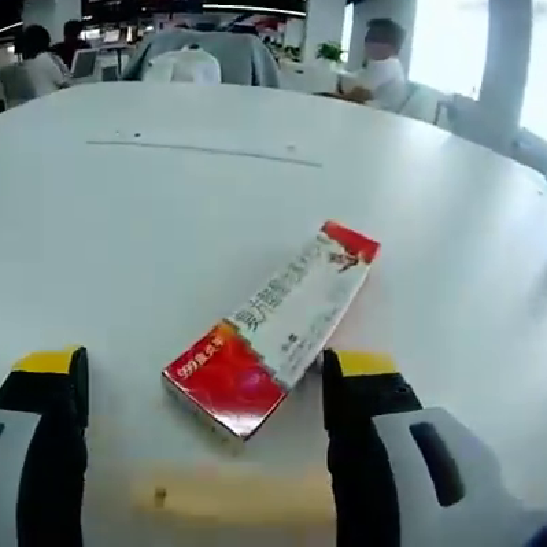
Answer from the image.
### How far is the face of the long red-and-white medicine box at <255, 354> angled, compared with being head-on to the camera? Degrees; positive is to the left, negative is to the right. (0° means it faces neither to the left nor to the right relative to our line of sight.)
-13

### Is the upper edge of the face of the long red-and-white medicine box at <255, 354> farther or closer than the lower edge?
Farther

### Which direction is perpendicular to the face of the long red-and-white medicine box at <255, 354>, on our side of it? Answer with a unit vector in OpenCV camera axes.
[0.21, -0.71, -0.67]

